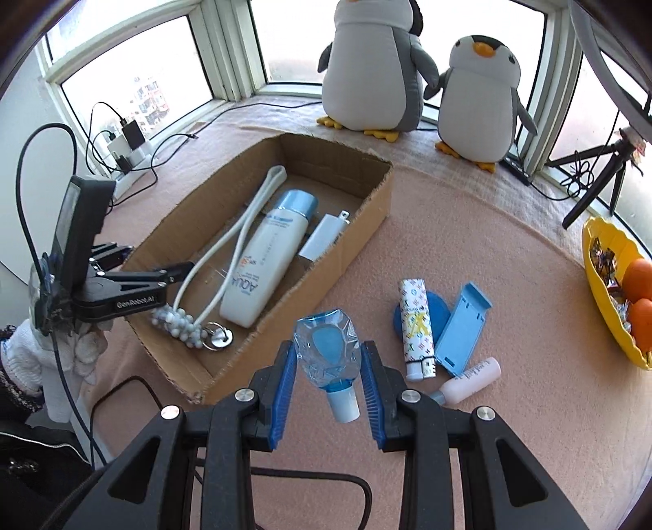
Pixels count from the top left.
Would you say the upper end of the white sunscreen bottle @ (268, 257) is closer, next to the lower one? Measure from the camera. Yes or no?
No.
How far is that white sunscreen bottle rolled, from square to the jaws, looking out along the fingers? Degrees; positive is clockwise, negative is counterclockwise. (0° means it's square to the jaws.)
27
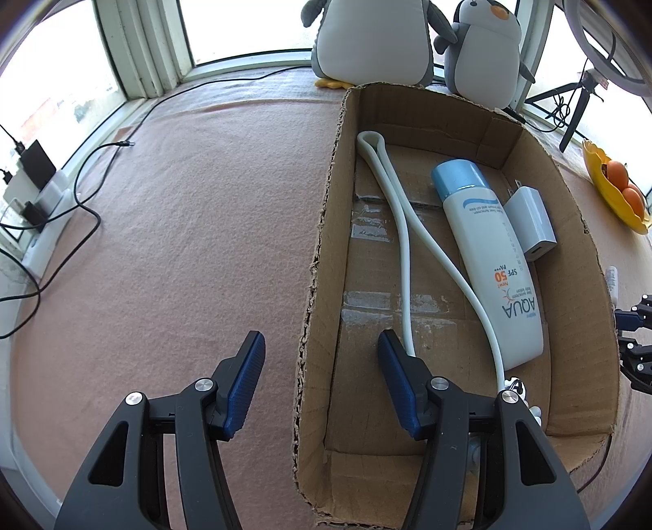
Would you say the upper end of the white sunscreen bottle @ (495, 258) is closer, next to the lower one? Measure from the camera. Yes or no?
No.
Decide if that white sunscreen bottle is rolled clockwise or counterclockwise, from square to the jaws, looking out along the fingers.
CCW.
